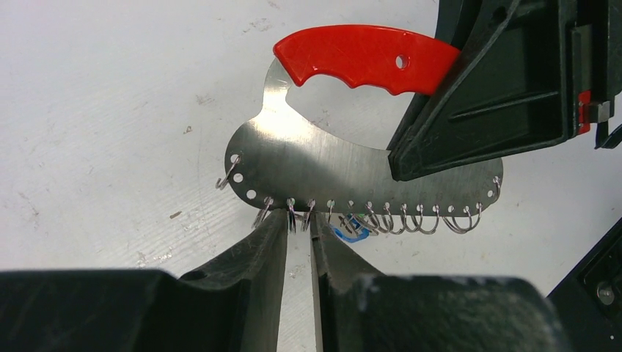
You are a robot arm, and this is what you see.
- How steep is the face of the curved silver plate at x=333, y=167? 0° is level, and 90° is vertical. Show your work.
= Normal (right, down, forward): [0.25, 0.19, -0.95]
Up: [0.24, -0.18, -0.95]
Result: 21 degrees.
